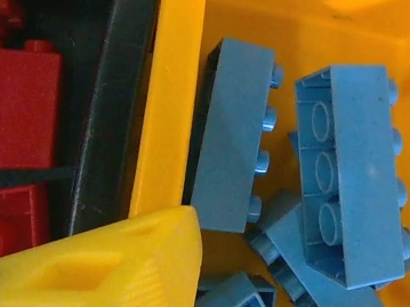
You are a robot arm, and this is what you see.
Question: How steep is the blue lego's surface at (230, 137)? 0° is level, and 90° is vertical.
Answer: 3°

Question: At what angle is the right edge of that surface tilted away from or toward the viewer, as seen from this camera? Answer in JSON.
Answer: {"direction": "away", "degrees": 14}

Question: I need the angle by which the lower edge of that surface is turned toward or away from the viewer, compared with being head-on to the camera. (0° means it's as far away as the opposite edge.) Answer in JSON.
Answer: {"direction": "toward", "degrees": 2}

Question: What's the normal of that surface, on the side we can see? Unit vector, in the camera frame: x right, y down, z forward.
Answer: (0.18, 0.00, -0.98)

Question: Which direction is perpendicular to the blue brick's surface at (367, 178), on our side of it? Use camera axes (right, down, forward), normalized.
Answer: (0.10, 0.01, -0.99)

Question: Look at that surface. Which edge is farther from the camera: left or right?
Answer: the right edge

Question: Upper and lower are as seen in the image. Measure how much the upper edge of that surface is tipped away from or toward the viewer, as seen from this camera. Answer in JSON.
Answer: {"direction": "toward", "degrees": 3}

